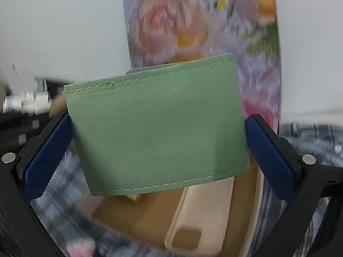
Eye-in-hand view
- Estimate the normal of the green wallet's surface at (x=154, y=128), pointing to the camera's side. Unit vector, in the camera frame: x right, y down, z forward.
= x=0.02, y=0.24, z=-0.97
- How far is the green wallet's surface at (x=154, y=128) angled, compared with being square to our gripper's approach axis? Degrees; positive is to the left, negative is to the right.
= 3
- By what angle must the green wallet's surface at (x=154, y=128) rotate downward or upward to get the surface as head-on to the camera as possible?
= turn it 14 degrees up
